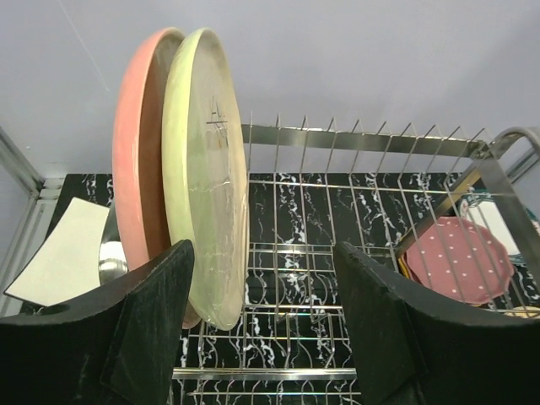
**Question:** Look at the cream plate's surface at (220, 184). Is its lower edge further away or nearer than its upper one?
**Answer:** Nearer

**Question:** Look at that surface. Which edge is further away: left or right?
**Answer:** The right edge

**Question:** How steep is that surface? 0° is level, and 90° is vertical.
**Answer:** 81°

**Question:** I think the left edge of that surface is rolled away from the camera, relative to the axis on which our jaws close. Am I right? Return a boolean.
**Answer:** False

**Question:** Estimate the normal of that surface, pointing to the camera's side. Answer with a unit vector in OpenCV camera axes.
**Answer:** (1.00, -0.08, -0.06)

